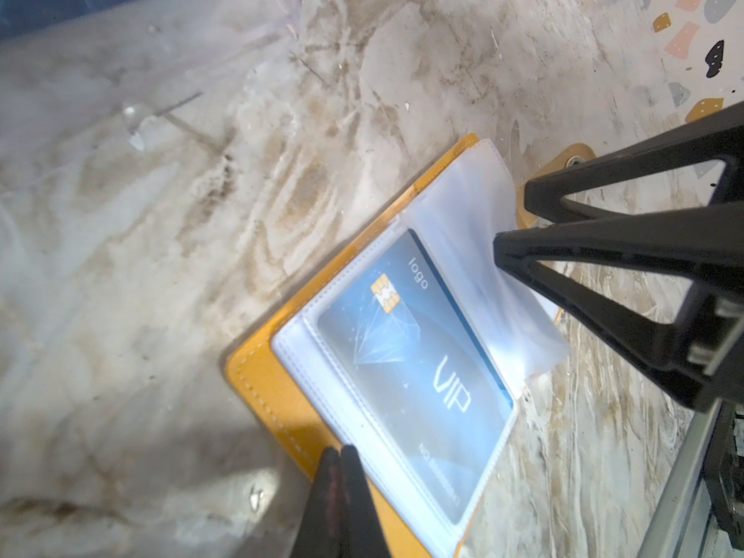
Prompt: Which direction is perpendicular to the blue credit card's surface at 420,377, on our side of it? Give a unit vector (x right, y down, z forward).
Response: (0.60, -0.17, -0.78)

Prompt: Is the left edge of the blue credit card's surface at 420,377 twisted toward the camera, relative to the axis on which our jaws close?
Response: Yes.

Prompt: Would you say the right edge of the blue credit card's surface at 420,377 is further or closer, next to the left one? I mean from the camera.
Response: Further.

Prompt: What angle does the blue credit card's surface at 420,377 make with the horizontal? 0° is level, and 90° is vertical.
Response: 1°.

